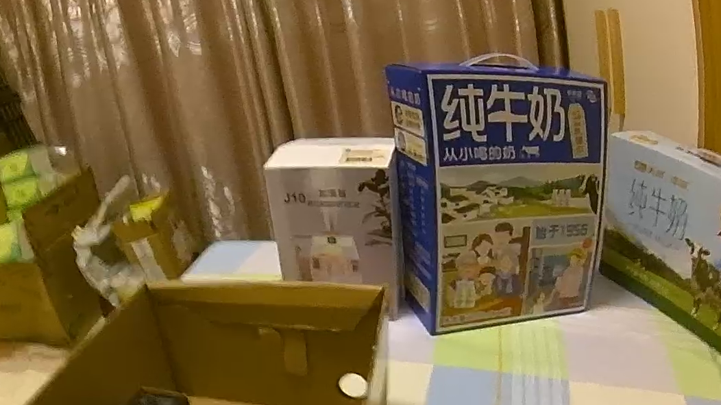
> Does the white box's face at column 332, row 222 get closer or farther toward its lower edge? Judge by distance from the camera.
Farther
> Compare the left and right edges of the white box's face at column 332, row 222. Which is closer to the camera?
Right
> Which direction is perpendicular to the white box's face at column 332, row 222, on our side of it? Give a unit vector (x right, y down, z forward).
[-0.19, 0.32, -0.93]
